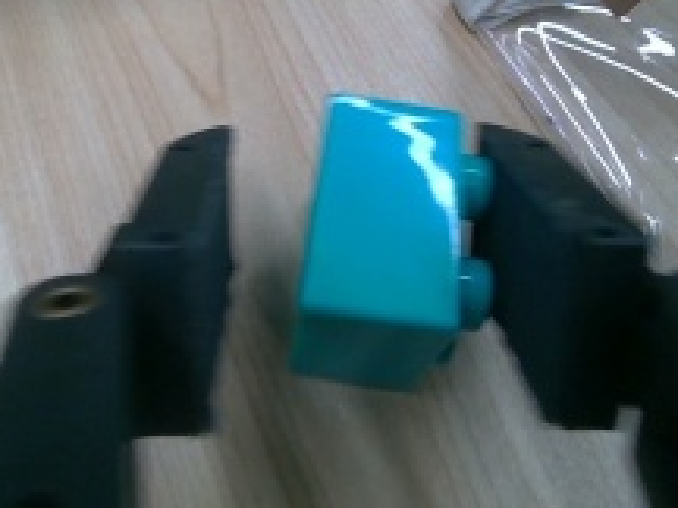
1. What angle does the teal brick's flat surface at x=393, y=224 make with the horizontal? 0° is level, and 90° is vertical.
1°
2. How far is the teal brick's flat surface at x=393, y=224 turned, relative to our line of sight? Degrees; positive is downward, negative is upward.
-26
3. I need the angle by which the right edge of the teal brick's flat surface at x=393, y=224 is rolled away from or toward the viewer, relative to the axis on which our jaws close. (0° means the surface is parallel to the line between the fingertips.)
away by 1°
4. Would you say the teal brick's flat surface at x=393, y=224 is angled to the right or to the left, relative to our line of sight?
right
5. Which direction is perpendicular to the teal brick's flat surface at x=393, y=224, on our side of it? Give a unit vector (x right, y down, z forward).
(0.08, -0.40, -0.91)
